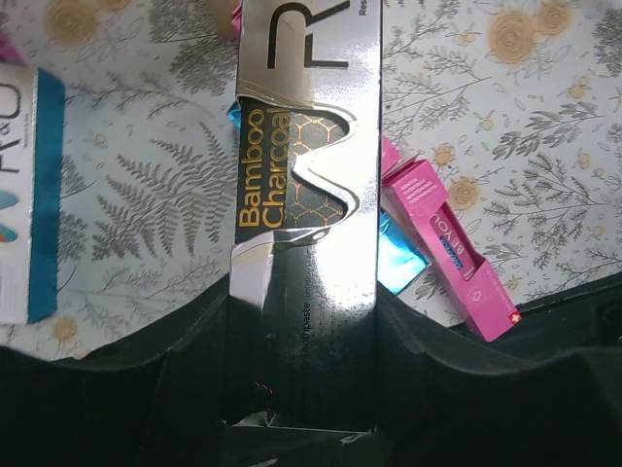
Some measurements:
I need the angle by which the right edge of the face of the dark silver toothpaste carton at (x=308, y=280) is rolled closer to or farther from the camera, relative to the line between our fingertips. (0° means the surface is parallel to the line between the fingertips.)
closer by 3°
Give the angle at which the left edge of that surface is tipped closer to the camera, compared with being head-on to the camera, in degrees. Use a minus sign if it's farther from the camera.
-3
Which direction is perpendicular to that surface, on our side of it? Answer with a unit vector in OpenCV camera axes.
(-0.04, -0.14, -0.99)
